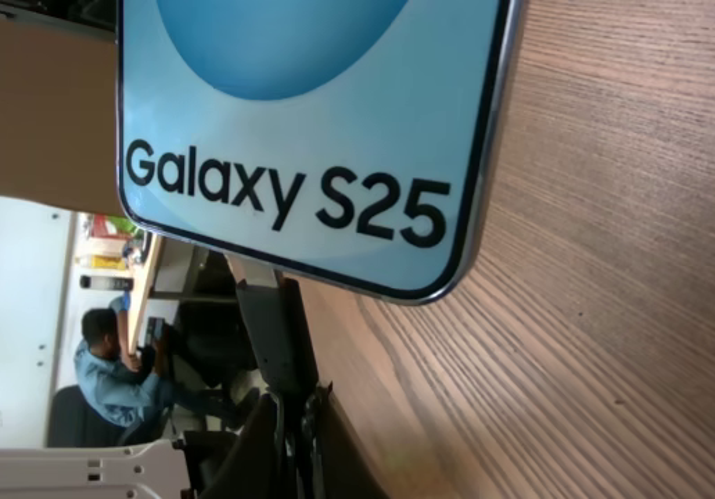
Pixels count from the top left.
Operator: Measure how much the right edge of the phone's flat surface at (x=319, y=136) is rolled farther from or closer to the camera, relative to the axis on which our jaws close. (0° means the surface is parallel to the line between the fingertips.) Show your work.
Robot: Normal (right, down, forward): [-0.41, 0.14, -0.90]
Line between the fingertips: [0.99, 0.01, 0.13]
Result: 31 deg closer to the camera
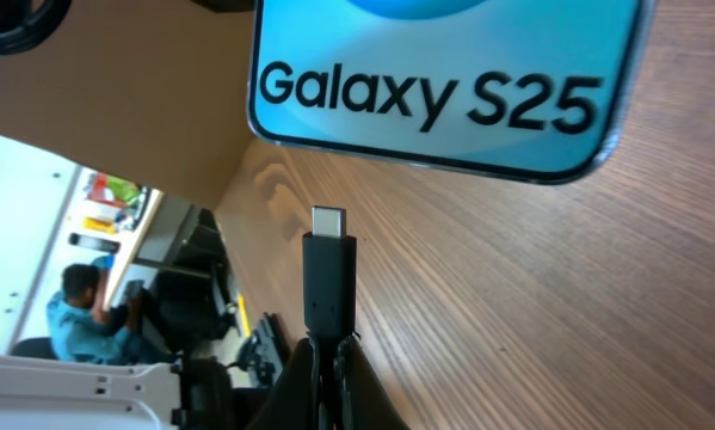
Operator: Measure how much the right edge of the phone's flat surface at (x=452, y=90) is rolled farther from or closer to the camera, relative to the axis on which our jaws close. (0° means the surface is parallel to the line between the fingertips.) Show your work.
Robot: Normal (right, down, forward): [-0.37, 0.12, -0.92]
Line between the fingertips: [1.00, 0.01, 0.07]
Result: 25 deg closer to the camera
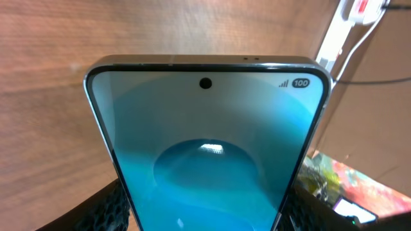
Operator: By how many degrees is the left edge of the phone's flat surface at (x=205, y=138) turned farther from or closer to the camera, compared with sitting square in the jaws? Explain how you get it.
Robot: Normal (right, down, forward): [-0.03, 0.52, -0.86]
Line between the fingertips: [1.00, 0.01, 0.00]
Result: 2 deg farther from the camera
